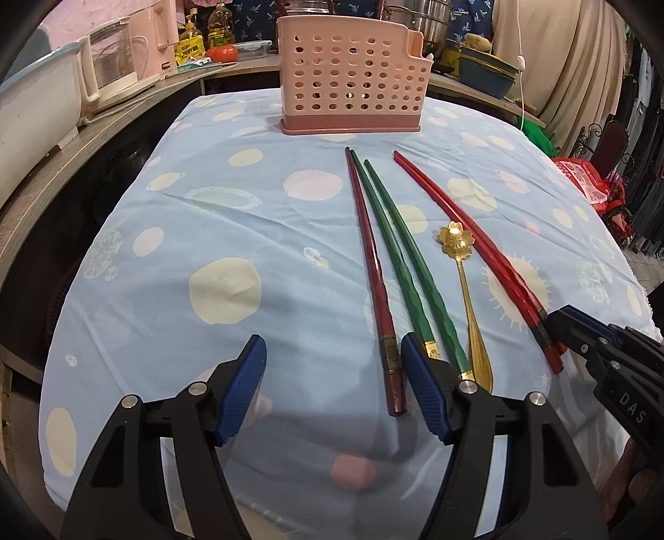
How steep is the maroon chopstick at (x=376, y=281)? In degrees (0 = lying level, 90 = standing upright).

0 degrees.

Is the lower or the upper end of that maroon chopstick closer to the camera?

The lower end.

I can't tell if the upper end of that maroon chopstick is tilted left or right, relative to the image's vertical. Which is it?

Left.

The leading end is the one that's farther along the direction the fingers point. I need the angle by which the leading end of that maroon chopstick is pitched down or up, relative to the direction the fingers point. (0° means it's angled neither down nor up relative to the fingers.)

Up by 38 degrees.

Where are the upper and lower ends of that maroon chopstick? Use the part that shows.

(x=347, y=147) and (x=398, y=416)

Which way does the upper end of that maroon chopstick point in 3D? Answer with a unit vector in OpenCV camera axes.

x=-0.06, y=-0.80, z=0.60

